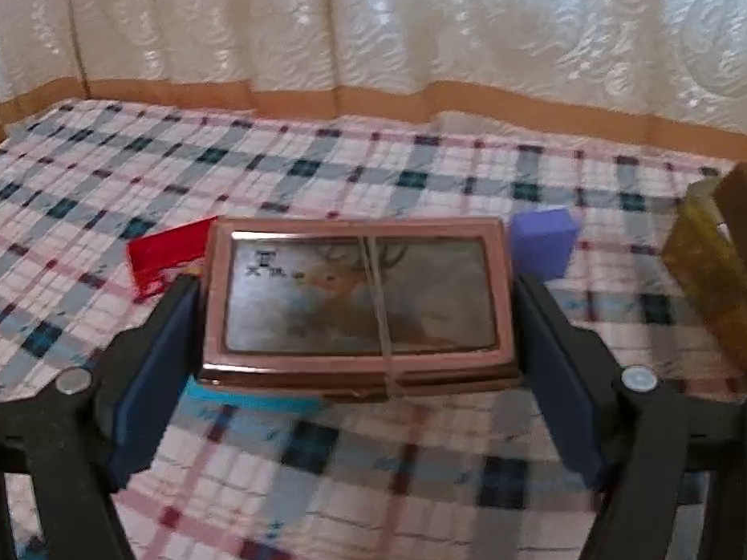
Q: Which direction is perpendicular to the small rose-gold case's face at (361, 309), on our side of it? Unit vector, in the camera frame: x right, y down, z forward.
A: (0.04, -0.34, -0.94)
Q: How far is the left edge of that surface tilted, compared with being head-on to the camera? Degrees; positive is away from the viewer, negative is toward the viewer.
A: -1
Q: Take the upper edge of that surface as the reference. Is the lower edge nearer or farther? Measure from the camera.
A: nearer
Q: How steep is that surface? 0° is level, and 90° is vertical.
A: 25°
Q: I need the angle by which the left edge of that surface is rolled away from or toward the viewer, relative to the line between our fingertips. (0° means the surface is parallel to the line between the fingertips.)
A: 0°
